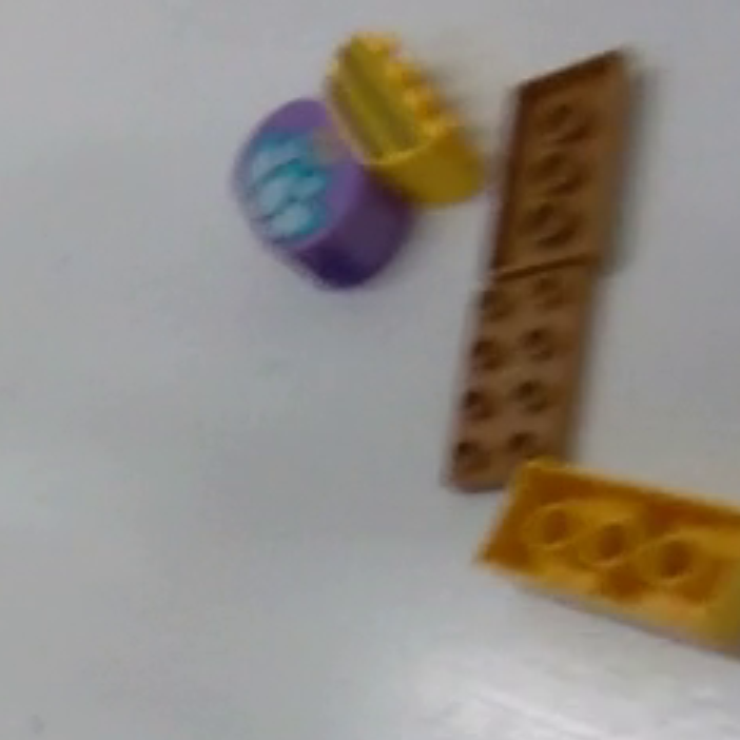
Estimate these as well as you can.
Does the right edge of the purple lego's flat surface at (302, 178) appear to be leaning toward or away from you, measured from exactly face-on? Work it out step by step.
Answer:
Normal (right, down, forward): (-0.53, -0.37, -0.76)
Result: toward
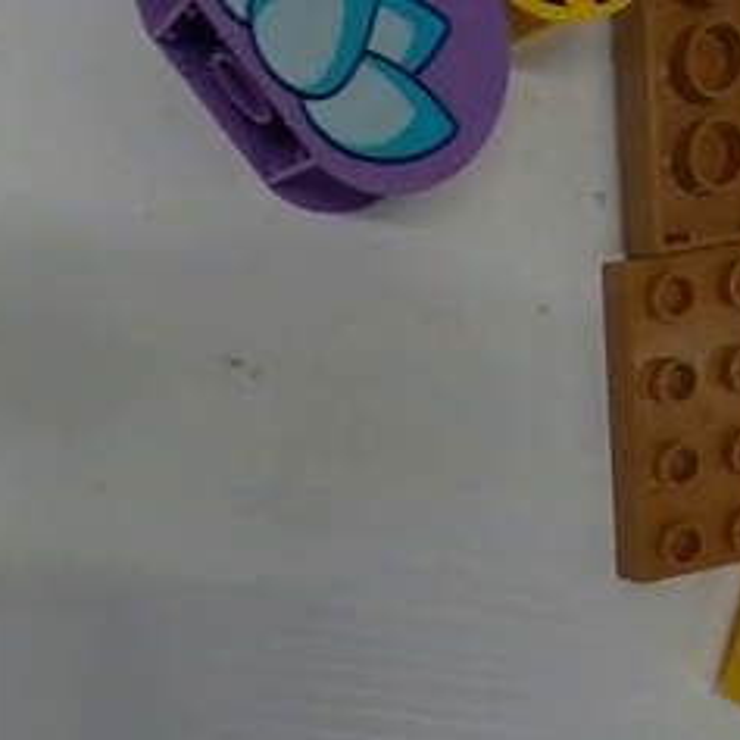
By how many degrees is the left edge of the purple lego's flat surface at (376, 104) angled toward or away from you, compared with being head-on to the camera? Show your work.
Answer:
Normal (right, down, forward): (0.34, 0.04, -0.94)
Result: toward by 20 deg
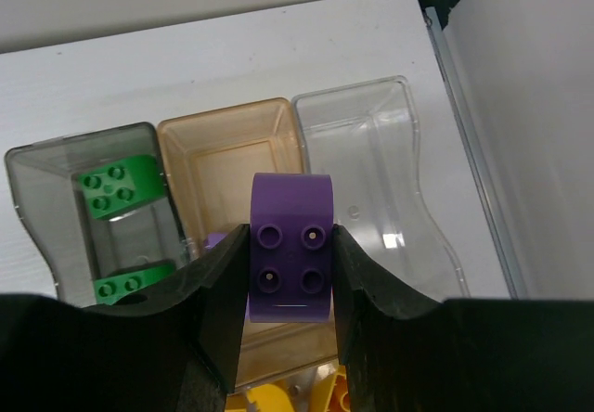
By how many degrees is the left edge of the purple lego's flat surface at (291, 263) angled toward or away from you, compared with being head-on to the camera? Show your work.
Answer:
Normal (right, down, forward): (0.03, 0.08, -1.00)
Result: toward by 1 deg
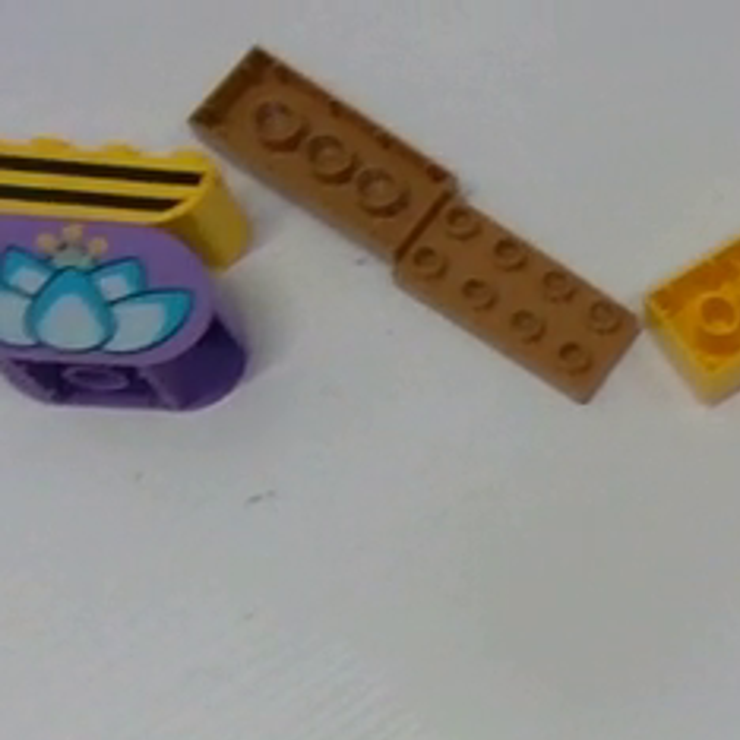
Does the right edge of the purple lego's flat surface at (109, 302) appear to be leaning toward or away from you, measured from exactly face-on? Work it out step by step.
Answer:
Normal (right, down, forward): (-0.16, -0.39, -0.90)
Result: toward
